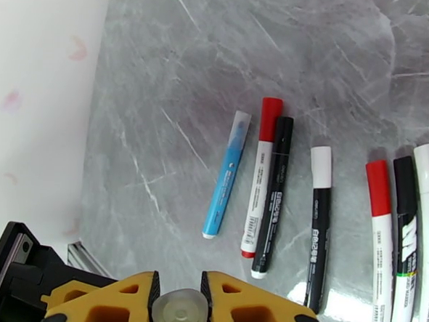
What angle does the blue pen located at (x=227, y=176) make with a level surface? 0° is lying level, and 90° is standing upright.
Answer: 0°
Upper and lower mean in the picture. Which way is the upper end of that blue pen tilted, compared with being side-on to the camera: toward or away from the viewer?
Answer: Toward the viewer
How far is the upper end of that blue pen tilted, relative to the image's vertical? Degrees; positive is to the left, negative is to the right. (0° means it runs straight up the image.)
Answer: -16
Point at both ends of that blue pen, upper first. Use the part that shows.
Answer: (x=244, y=112) and (x=208, y=238)
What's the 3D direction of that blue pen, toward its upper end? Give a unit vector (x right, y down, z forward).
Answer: (0.25, -0.95, -0.21)
